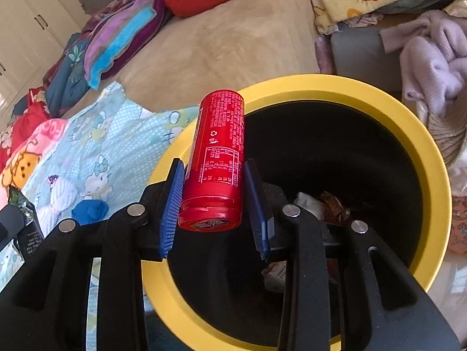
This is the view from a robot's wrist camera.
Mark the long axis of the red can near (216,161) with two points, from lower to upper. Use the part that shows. (209,233) and (223,89)
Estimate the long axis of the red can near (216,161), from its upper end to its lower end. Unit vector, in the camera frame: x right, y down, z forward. [-0.04, 0.87, -0.48]
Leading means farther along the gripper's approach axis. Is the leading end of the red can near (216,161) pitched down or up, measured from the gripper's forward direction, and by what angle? Up by 30°
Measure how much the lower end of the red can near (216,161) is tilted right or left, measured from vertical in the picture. Left by 6°
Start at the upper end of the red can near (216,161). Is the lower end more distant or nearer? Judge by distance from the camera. Nearer
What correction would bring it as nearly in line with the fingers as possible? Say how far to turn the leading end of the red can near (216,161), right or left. Turn it left by 6°
